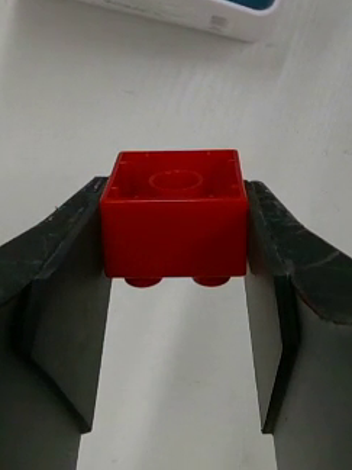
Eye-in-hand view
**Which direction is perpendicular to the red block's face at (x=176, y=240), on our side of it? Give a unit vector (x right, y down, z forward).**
x=-0.07, y=0.51, z=-0.86

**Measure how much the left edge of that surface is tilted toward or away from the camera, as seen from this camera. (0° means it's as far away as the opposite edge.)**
5° away from the camera.

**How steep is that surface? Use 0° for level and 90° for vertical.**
22°.

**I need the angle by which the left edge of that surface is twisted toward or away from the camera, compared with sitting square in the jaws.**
2° away from the camera.

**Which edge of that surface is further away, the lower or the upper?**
The lower edge.

